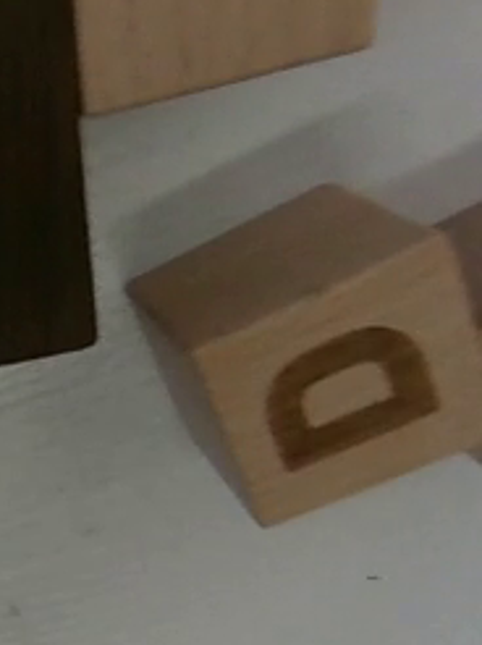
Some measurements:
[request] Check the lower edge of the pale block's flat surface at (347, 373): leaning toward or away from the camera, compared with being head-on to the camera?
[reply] Away.
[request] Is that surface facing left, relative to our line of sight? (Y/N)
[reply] N
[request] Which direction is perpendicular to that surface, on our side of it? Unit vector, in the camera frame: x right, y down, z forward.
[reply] [0.34, 0.34, -0.88]
